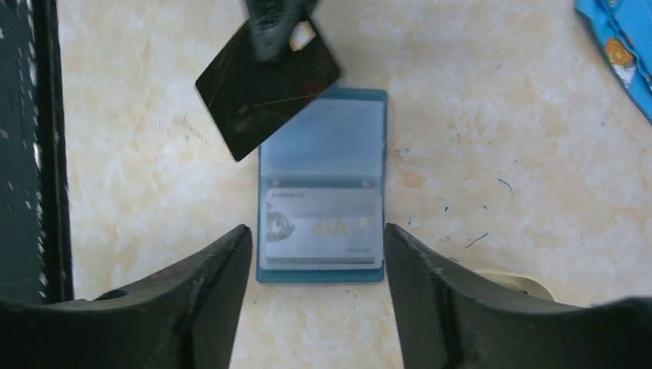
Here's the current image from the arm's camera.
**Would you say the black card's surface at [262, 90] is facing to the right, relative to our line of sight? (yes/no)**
no

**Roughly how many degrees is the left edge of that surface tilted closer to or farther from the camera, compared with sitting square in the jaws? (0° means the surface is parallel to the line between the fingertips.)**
28 degrees farther

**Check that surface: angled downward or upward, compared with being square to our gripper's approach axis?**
up

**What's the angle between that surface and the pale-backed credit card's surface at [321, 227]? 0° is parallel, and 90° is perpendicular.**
42 degrees

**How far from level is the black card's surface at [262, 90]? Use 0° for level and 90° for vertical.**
38 degrees

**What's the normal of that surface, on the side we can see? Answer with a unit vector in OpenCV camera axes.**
[-0.46, 0.28, -0.84]

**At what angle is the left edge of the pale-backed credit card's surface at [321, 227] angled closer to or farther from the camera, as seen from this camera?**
4 degrees closer

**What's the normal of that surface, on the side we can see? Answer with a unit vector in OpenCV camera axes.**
[0.09, -0.15, -0.98]

